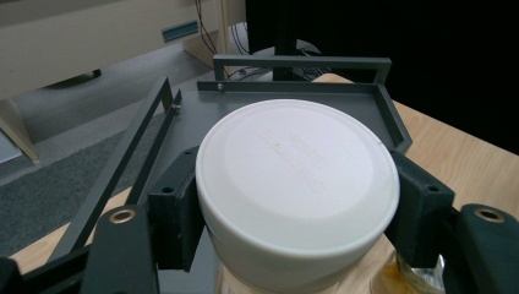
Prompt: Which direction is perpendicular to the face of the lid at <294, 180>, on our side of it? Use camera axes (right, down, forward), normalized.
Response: x=0.05, y=-0.70, z=-0.71

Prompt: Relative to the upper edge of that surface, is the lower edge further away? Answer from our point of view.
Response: no

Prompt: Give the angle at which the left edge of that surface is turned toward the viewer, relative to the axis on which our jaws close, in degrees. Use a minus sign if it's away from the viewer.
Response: 3

